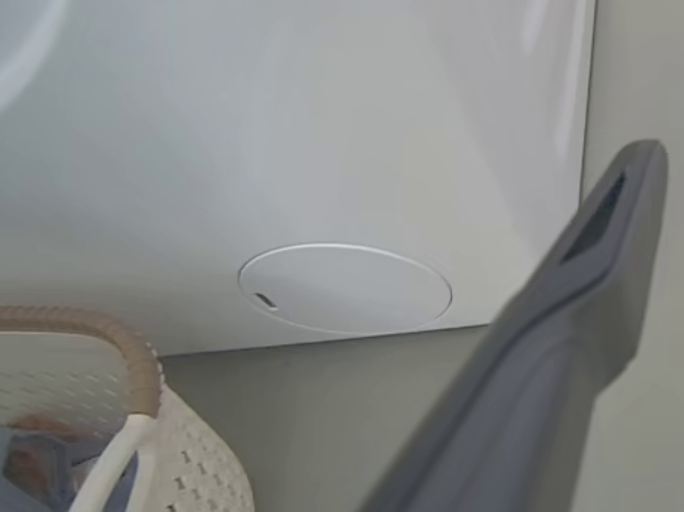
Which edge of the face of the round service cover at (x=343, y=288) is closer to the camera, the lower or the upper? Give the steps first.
Normal (right, down, forward): (-0.19, 0.86, -0.47)
Result: upper
